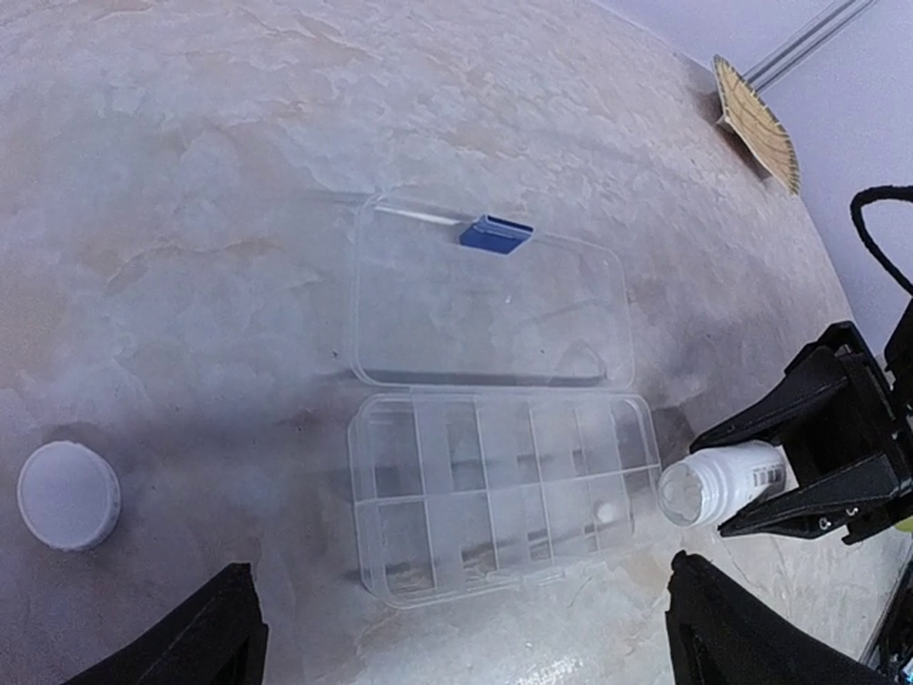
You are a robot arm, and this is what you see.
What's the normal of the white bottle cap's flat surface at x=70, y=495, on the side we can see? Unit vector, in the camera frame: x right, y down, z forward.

[0.49, -0.39, -0.78]

